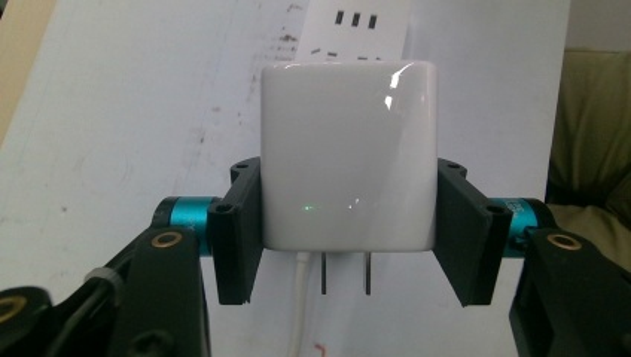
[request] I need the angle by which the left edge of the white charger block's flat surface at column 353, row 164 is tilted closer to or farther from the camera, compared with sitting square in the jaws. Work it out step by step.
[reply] Normal (right, down, forward): [-0.06, 0.10, -0.99]
Line between the fingertips: [1.00, 0.00, 0.00]
Result: farther from the camera by 3 degrees
